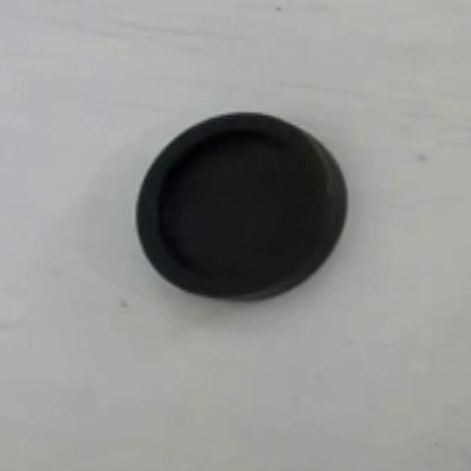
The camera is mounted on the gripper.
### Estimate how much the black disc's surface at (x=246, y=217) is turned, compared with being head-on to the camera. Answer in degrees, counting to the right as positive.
-26

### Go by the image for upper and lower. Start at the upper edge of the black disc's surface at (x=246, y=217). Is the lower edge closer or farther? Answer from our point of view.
closer

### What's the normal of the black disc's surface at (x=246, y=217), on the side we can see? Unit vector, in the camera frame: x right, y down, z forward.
(-0.44, -0.16, -0.88)

